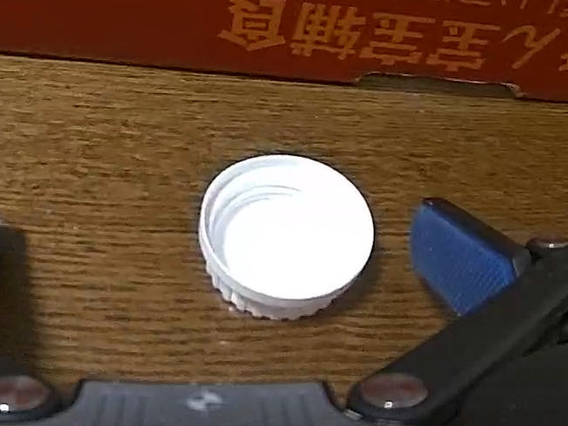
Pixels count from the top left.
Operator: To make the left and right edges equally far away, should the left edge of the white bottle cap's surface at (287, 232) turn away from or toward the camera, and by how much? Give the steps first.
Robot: Normal (right, down, forward): [0.10, -0.53, -0.84]
Result: turn it 7° away from the camera
